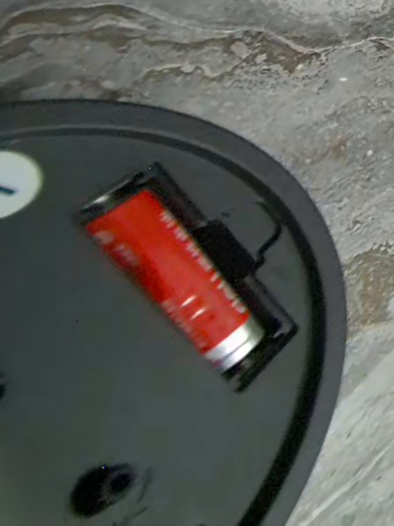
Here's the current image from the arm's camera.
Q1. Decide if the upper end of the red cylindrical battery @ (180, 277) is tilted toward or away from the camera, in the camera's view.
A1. Toward.

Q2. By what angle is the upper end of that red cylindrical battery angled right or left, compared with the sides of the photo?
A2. Left by 38°.

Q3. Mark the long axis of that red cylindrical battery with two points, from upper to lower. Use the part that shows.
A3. (114, 191) and (243, 359)

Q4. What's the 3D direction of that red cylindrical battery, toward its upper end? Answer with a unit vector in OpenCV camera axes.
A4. x=-0.55, y=-0.82, z=-0.18

